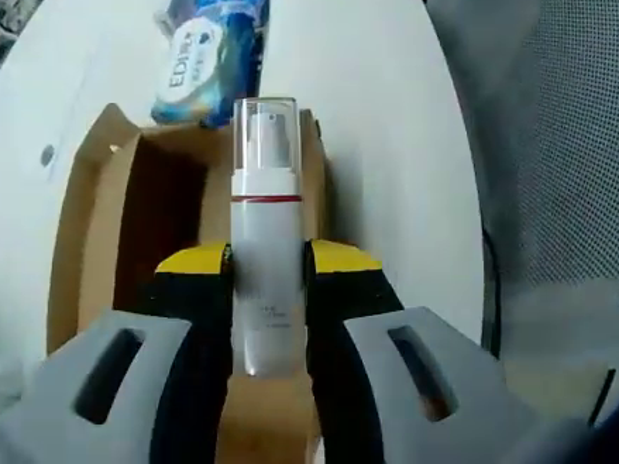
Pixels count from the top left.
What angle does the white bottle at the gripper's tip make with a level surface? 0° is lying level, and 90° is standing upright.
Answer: 11 degrees
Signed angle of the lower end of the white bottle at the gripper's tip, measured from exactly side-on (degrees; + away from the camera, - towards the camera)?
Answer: 6
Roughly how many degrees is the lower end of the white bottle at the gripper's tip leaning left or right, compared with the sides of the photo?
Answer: right by 1 degree
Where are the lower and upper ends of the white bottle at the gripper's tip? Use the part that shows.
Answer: (270, 375) and (264, 98)
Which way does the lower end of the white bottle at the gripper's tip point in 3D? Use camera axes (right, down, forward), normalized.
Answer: [0.04, 1.00, 0.06]
